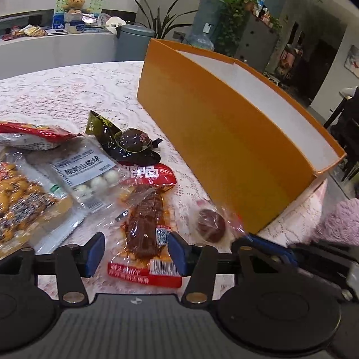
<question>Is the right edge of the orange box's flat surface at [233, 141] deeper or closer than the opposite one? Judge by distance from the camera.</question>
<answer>Closer.</answer>
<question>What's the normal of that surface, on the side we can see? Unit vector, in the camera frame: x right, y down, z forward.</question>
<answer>(-0.79, 0.19, -0.58)</answer>
